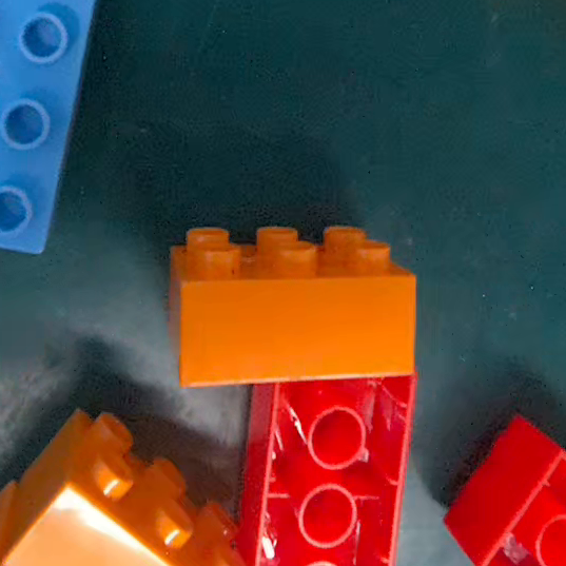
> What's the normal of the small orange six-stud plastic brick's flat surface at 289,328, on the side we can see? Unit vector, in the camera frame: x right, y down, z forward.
x=0.19, y=0.26, z=-0.95
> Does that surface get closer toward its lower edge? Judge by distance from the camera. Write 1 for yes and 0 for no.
0
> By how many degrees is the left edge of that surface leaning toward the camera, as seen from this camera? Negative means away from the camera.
12
